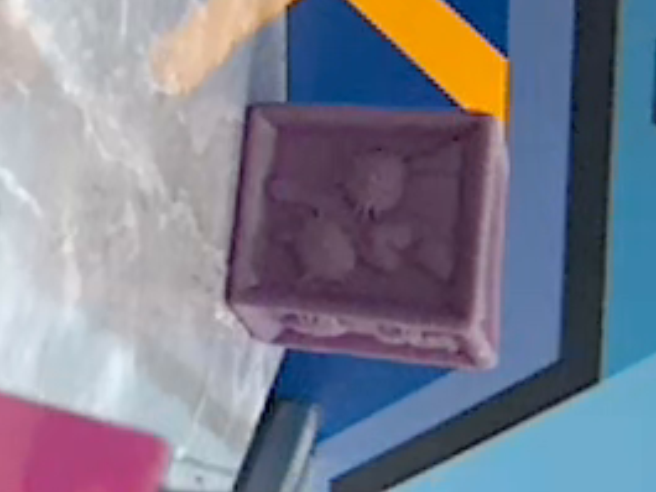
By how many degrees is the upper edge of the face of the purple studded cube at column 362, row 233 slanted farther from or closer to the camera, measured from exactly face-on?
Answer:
farther by 7°
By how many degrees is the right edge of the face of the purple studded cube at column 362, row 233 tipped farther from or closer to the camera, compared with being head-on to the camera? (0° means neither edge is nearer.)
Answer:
farther by 2°
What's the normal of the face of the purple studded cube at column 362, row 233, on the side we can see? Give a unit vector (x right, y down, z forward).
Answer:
(0.02, -0.12, -0.99)
